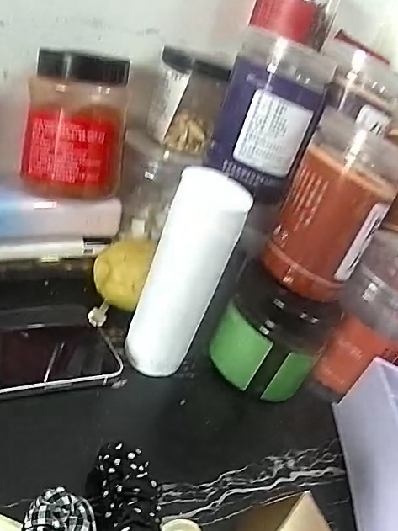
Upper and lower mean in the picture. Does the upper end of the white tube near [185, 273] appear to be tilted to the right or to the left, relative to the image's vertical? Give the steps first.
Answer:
Ends: upper [223, 173]; lower [145, 374]
Result: Right.
